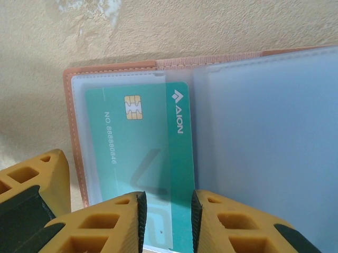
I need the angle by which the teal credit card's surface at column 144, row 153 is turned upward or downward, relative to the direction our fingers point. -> 14 degrees up
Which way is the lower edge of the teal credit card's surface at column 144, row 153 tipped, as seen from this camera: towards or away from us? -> away
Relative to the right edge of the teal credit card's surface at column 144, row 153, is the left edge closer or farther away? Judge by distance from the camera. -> farther away
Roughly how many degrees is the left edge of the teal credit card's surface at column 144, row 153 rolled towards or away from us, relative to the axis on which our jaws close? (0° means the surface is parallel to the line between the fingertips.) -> 22 degrees away
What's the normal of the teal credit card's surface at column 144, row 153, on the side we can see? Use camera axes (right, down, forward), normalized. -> (-0.38, 0.21, -0.90)
